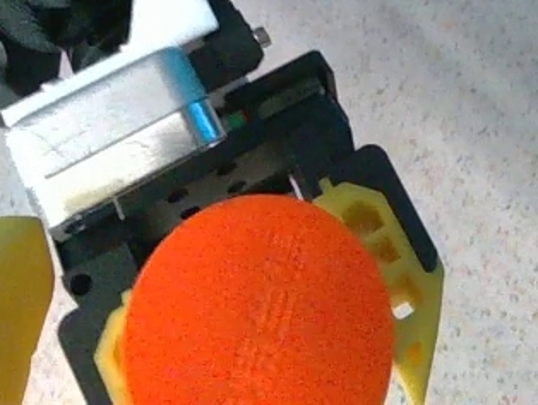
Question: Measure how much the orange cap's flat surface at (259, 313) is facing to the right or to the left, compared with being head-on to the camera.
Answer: left by 4°

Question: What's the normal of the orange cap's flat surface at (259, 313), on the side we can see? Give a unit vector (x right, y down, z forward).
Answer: [-0.05, -0.28, -0.96]

